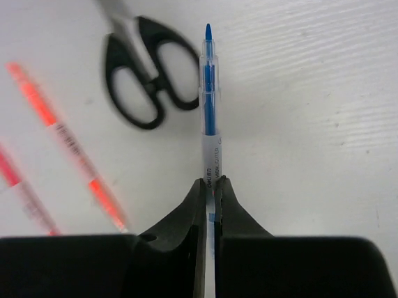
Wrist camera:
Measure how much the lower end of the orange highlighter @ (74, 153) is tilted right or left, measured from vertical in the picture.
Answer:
right by 35 deg
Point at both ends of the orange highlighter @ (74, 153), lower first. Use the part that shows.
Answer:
(128, 231) and (11, 62)
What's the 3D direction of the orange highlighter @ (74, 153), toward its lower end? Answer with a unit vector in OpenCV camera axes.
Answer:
[0.43, 0.85, 0.31]
